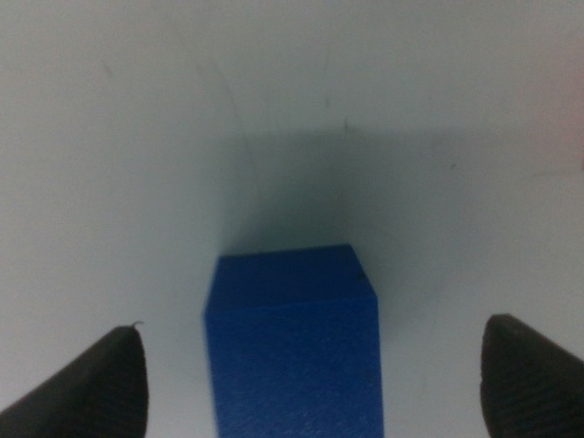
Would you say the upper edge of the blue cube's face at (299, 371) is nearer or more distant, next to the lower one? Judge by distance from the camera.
nearer
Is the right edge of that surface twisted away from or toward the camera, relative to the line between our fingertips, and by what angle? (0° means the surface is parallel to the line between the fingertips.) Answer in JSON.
{"direction": "away", "degrees": 2}
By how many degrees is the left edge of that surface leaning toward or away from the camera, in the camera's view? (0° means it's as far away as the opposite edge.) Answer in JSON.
{"direction": "toward", "degrees": 2}
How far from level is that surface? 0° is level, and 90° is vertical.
4 degrees
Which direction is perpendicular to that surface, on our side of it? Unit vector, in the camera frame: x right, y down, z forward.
[0.02, 0.22, -0.98]
